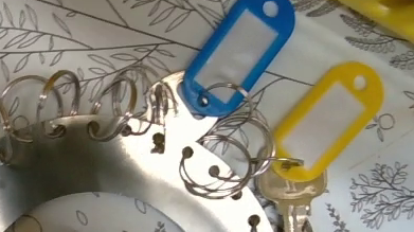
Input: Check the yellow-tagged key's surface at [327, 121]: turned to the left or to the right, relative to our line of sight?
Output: Right
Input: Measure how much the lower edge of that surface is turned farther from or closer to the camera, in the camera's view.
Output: 3 degrees closer
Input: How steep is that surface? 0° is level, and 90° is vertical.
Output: 2 degrees
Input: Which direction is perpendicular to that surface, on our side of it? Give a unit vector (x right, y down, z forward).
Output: [0.28, -0.08, -0.96]
